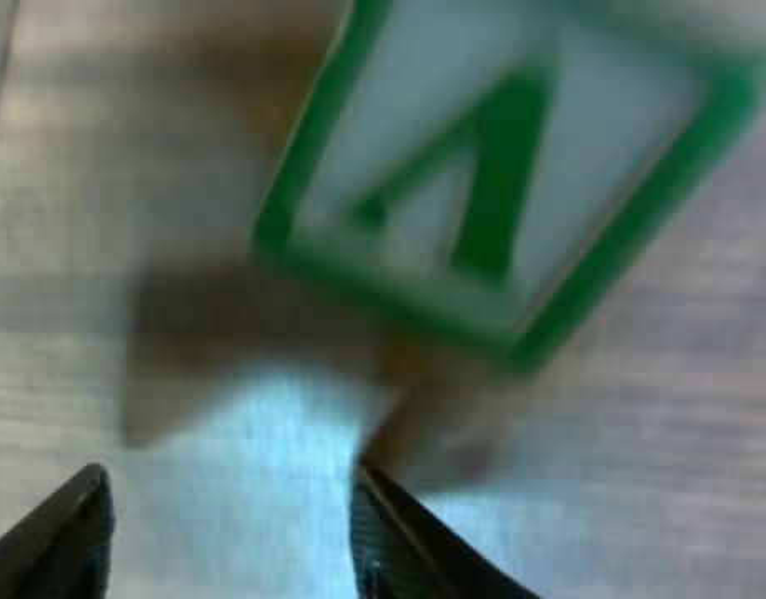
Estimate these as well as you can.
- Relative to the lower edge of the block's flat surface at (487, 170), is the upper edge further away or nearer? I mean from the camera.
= Nearer
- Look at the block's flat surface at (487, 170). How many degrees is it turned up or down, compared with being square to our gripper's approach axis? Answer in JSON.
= {"direction": "none", "degrees": 0}
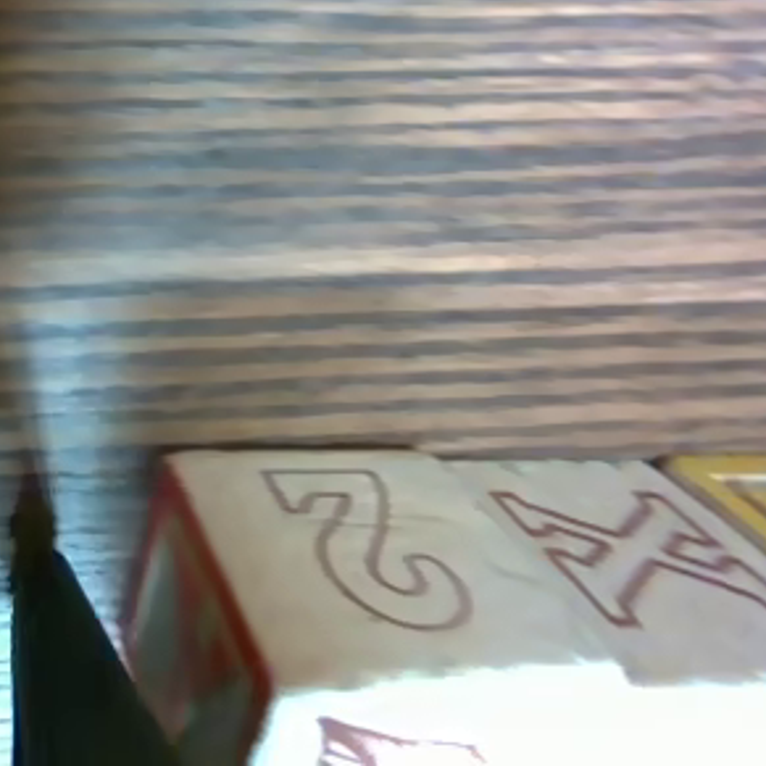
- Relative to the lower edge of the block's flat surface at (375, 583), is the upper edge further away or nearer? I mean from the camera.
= Further away
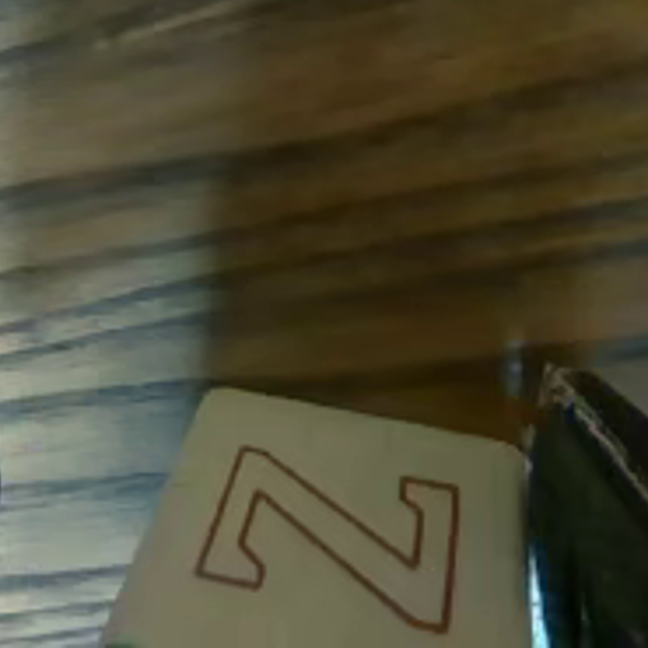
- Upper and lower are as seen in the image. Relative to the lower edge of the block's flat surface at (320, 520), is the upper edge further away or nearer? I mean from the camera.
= Further away
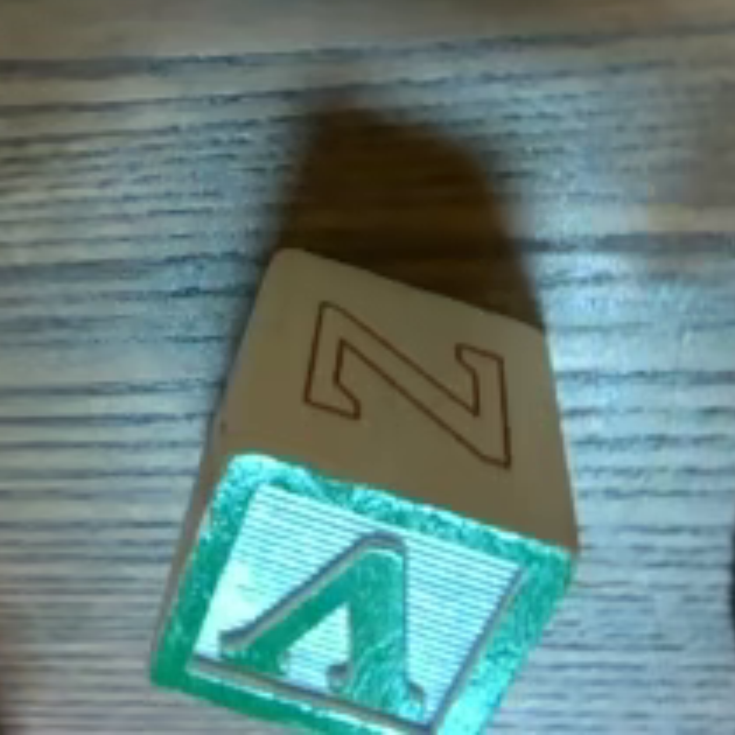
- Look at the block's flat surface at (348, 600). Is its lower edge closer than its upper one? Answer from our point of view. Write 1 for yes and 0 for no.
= 0
